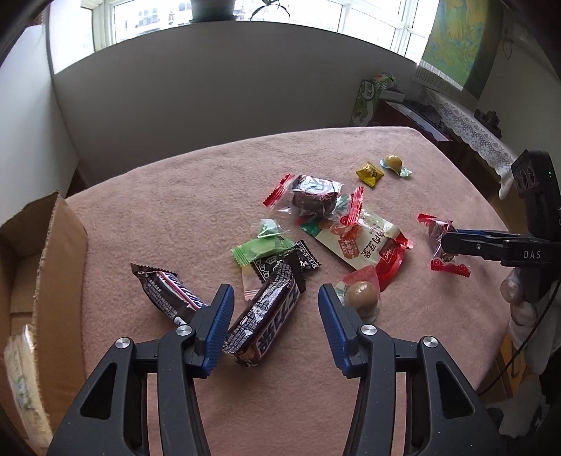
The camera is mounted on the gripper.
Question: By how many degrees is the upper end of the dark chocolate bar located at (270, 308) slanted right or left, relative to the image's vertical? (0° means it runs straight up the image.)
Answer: right by 32°

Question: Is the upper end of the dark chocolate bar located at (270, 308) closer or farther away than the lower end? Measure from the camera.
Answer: farther away

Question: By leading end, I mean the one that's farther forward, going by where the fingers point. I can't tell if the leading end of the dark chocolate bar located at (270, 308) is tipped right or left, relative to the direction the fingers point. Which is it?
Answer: right

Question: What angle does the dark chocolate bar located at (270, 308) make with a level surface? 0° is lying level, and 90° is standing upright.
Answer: 4°

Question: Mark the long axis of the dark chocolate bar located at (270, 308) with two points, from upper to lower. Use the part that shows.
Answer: (302, 254) and (237, 360)

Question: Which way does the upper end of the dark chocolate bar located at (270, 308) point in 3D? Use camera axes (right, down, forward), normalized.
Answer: (0.46, -0.63, 0.62)

